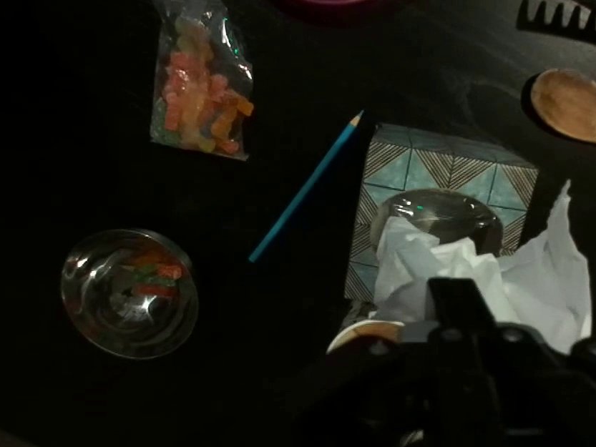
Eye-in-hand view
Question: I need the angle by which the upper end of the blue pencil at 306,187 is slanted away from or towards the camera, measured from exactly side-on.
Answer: 14° towards.

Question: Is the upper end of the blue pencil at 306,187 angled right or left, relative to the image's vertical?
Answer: Right.

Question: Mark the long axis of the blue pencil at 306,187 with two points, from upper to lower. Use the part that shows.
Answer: 363,111 and 251,262

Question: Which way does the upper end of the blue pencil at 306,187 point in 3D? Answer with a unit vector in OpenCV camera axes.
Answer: (0.57, -0.76, -0.30)

